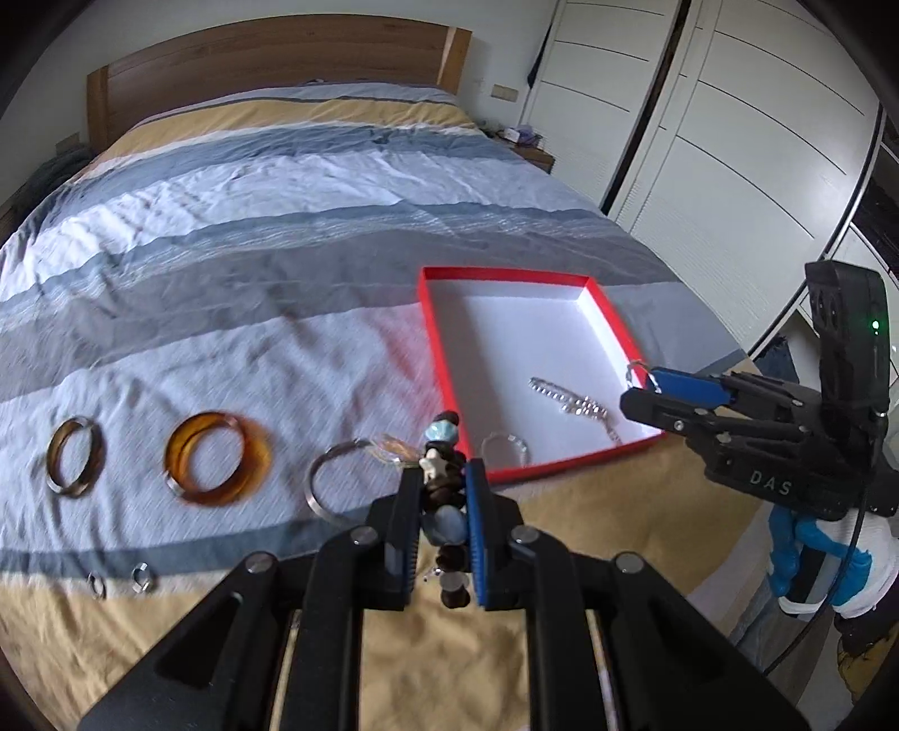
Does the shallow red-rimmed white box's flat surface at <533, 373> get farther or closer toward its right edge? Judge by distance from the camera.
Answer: farther
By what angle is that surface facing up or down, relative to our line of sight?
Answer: 38 degrees up
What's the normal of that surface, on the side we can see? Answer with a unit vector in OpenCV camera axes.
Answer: (0.20, -0.59, -0.78)
